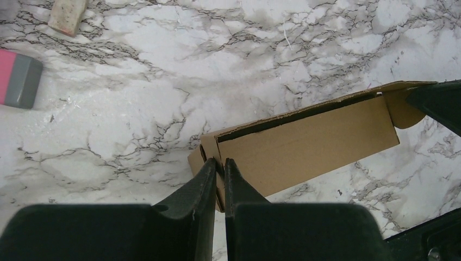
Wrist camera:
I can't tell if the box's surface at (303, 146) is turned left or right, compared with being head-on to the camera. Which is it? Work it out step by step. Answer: Normal (right, down, forward): [0.31, -0.01, -0.95]
Result: right
